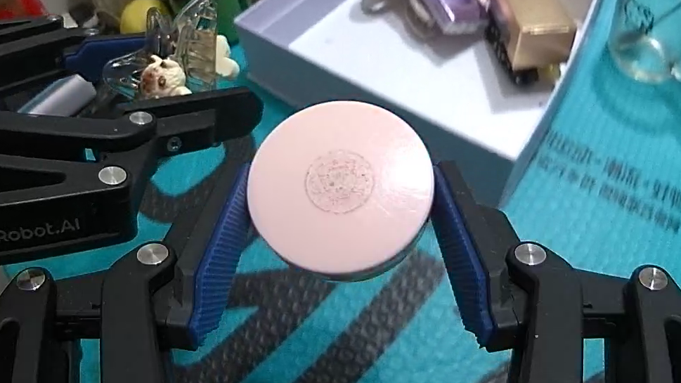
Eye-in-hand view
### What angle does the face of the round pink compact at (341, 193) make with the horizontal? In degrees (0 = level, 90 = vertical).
10°.

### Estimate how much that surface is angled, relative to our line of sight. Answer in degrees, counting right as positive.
-7

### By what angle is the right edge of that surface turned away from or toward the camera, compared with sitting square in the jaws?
7° toward the camera.

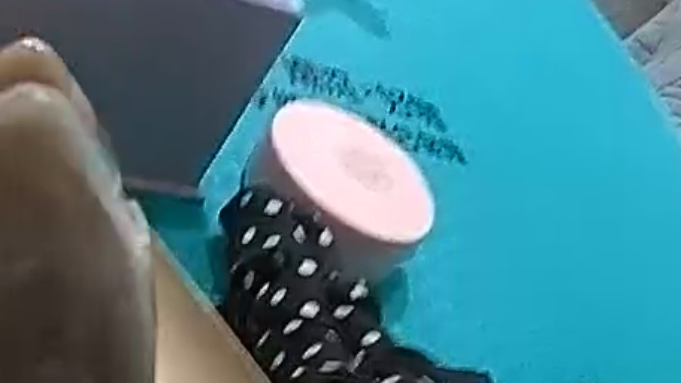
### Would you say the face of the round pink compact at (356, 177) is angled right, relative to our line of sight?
Yes.

